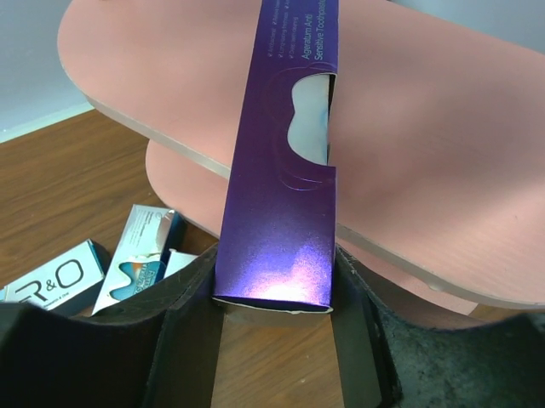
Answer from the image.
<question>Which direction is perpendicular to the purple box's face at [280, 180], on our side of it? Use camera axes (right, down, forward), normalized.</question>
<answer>[-0.01, -0.40, -0.92]</answer>
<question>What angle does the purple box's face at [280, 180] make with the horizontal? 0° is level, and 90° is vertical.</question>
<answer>2°</answer>
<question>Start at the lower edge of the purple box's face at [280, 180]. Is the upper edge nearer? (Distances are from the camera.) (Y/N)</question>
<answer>N</answer>
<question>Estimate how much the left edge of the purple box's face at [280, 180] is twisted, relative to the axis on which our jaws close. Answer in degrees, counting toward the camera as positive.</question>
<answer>1</answer>
